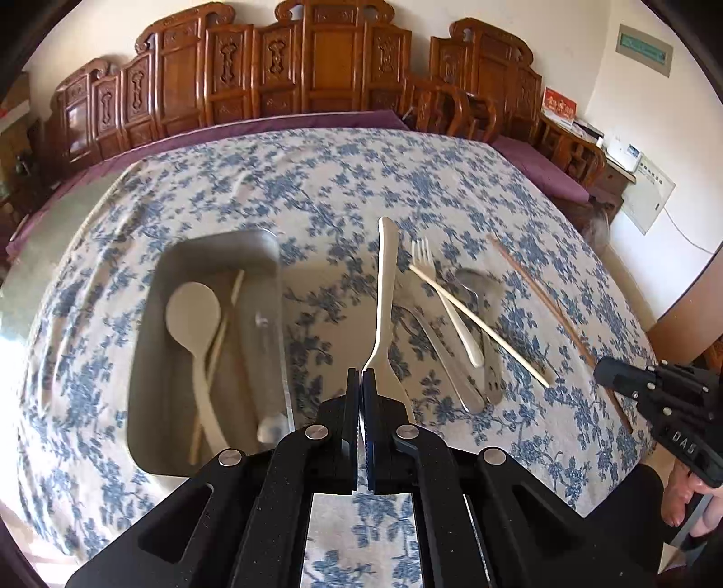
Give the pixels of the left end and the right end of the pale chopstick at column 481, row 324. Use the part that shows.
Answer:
column 409, row 265 and column 549, row 387
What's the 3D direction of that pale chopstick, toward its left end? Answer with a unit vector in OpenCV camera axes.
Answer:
[-0.70, -0.62, 0.36]
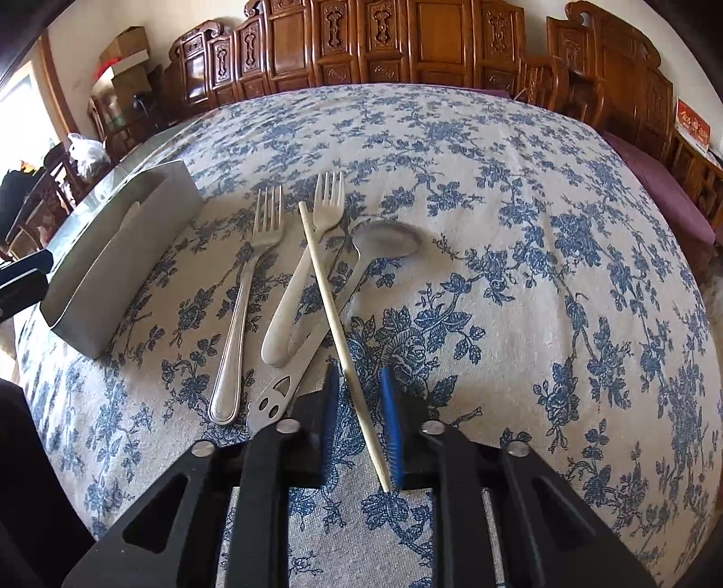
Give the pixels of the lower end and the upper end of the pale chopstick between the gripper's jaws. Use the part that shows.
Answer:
column 389, row 491 and column 301, row 202
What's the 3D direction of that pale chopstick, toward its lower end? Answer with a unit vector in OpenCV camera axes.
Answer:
[0.30, 0.77, -0.56]
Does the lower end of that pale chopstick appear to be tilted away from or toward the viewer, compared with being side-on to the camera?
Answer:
toward
